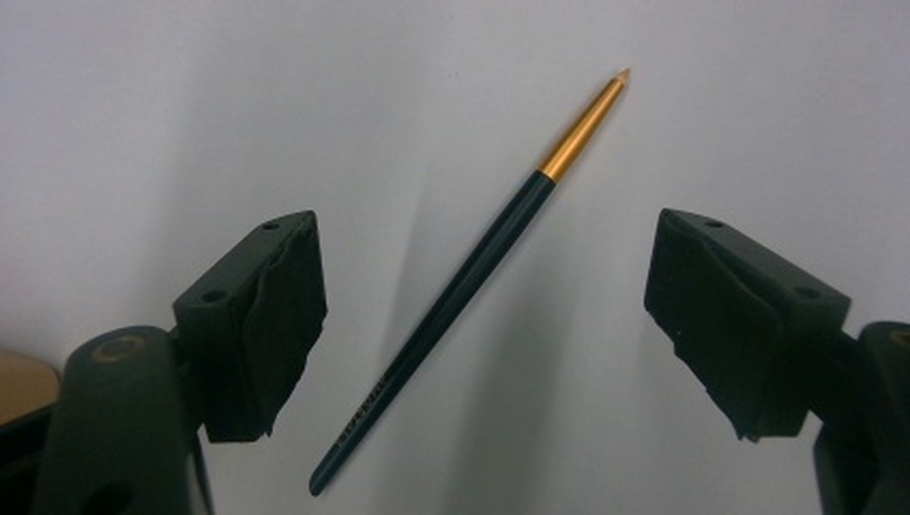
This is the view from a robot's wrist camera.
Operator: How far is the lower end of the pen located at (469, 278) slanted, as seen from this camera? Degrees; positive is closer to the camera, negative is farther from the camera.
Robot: -2
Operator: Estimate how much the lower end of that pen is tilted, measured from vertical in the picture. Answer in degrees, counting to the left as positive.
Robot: 37
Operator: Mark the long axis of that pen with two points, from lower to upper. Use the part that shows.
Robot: (309, 490) and (627, 69)
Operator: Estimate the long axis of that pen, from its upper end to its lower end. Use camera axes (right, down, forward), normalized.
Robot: [-0.60, 0.80, 0.01]
